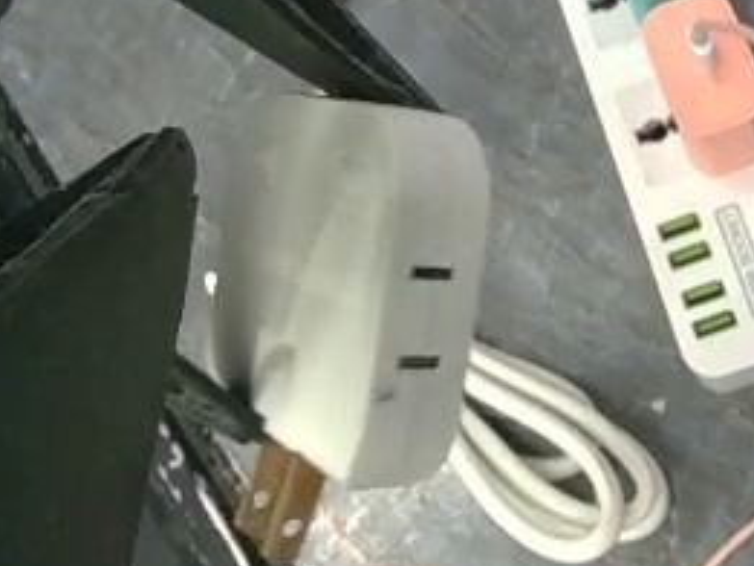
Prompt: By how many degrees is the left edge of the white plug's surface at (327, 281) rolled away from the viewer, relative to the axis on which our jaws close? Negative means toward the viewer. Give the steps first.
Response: Normal (right, down, forward): [-0.85, -0.03, -0.53]
Line between the fingertips: [0.99, 0.01, -0.10]
Result: 52

